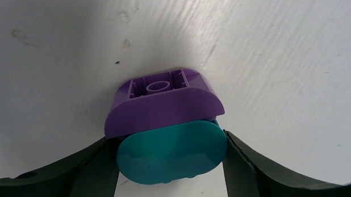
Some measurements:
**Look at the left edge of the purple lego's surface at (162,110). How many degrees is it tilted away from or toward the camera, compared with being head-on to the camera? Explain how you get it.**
Normal (right, down, forward): x=0.06, y=0.39, z=-0.92
Result: 1 degree toward the camera

